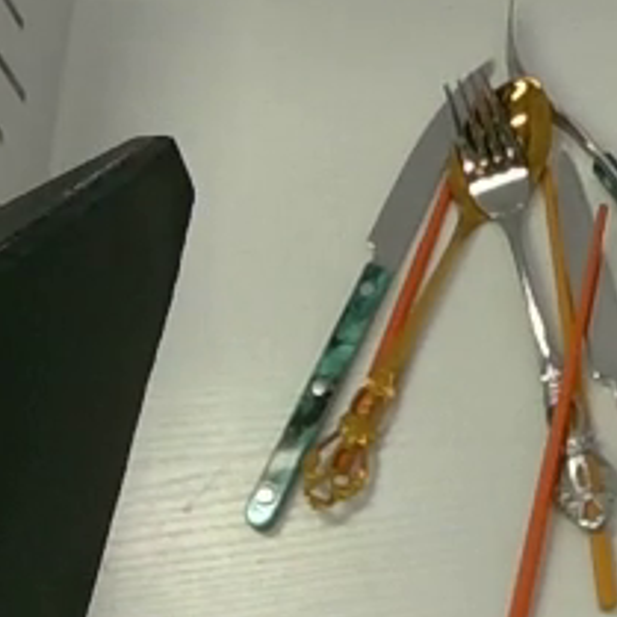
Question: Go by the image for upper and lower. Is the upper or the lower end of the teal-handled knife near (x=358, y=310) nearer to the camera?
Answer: lower

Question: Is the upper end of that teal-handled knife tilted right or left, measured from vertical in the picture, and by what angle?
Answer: right by 25 degrees

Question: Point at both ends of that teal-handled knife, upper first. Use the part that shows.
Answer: (x=450, y=110) and (x=256, y=530)

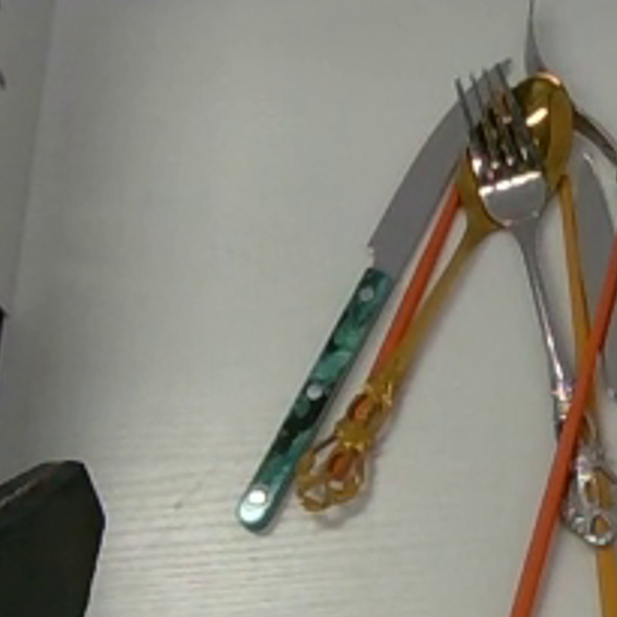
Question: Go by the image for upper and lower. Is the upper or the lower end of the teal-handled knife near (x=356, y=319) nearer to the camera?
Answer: lower

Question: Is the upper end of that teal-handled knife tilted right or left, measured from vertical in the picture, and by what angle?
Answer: right by 27 degrees

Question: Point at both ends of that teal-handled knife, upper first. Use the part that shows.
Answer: (x=463, y=110) and (x=248, y=529)

